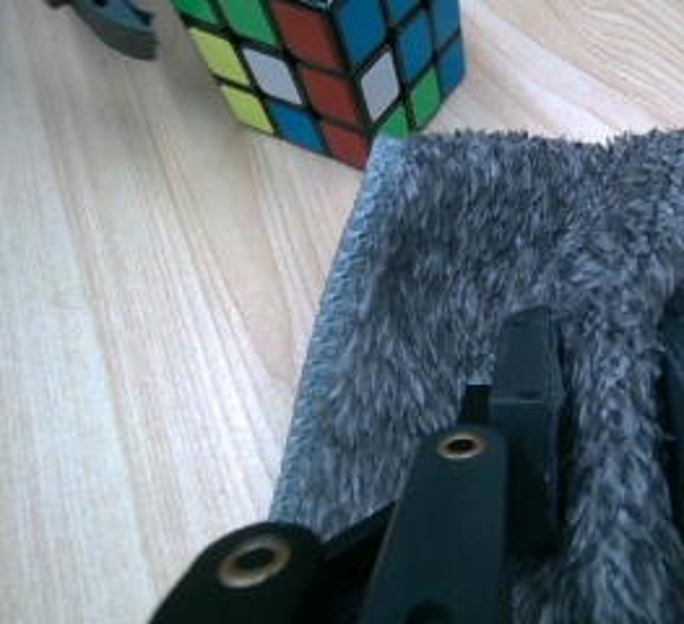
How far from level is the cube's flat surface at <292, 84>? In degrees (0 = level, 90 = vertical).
89 degrees
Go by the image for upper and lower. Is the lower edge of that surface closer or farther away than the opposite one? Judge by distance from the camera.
farther away
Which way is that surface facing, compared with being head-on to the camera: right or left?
left
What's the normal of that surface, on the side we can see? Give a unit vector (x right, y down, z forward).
(-0.53, 0.79, -0.32)
